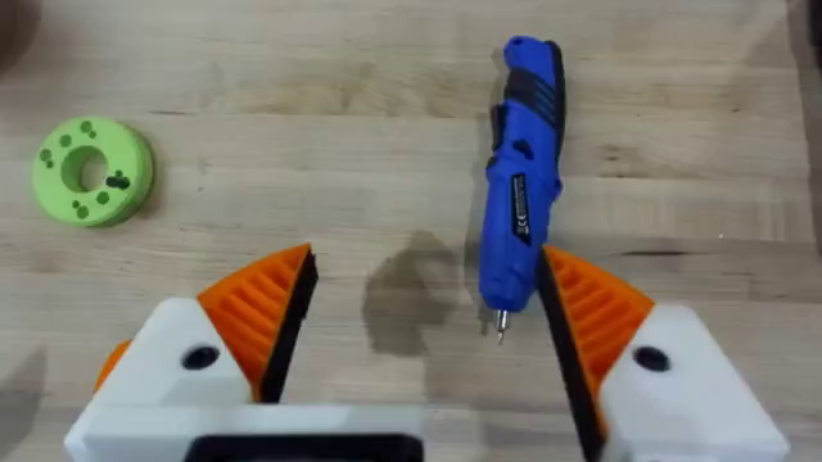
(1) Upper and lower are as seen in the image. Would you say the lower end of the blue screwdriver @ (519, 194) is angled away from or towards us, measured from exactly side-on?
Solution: Towards us
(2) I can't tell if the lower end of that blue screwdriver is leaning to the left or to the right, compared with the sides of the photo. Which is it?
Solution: To the left
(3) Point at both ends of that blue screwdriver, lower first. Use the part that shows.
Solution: (497, 342) and (542, 37)
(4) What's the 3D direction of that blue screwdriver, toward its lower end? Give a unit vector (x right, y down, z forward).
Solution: [-0.17, 0.98, -0.12]
